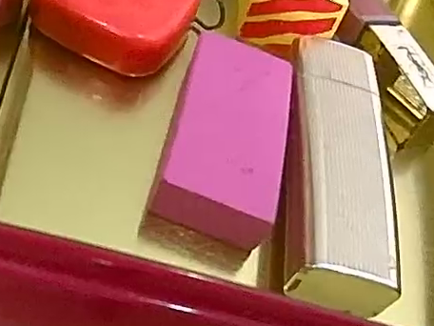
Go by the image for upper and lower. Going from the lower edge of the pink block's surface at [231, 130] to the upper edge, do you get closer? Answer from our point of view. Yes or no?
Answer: No.
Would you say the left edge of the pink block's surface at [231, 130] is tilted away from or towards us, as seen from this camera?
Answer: Towards us.
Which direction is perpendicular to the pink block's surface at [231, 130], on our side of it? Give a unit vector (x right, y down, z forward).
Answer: (0.25, -0.51, -0.82)
